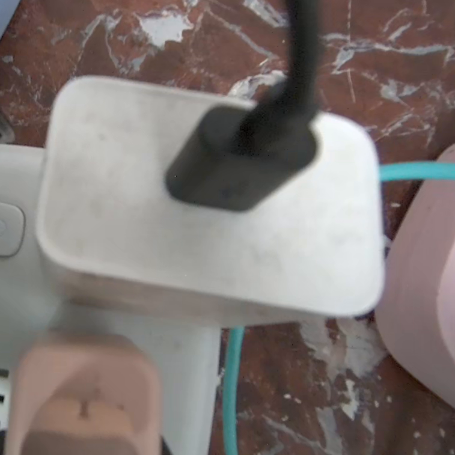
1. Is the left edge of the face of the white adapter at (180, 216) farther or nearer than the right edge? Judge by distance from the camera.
Nearer.
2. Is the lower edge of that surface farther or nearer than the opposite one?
Nearer.
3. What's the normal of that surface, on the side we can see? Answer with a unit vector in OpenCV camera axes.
[0.27, -0.23, -0.94]
